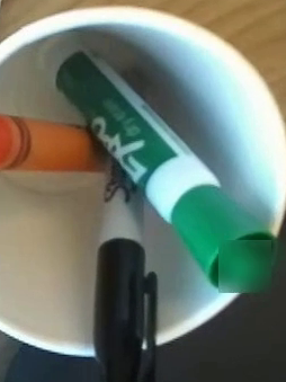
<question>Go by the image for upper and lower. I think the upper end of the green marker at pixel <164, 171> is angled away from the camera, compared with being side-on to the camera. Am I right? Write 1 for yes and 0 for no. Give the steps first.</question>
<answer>Ends: upper <65, 60>; lower <266, 287>
Axis, lower to upper (right, down, forward): [-0.46, -0.56, 0.69]
Result: 1</answer>
